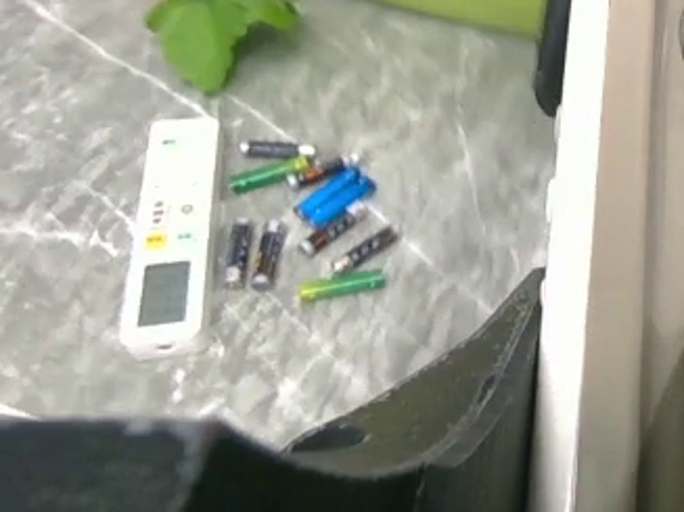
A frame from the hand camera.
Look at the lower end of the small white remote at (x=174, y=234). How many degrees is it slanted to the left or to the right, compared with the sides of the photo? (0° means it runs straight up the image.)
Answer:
To the left by 7 deg.
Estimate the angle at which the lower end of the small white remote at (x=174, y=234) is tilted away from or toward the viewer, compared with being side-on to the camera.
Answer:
Toward the viewer by 37 deg.
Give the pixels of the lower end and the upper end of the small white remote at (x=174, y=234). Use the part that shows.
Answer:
(x=159, y=356) and (x=188, y=115)
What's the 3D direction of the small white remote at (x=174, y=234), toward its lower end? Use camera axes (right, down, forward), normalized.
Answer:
[0.03, 0.82, -0.58]
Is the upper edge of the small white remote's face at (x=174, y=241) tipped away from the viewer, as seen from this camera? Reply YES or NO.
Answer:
YES
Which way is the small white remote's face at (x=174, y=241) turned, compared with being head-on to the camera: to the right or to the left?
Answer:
To the left.
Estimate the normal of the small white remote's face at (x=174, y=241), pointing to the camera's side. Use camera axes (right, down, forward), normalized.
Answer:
[-0.13, -0.57, -0.81]
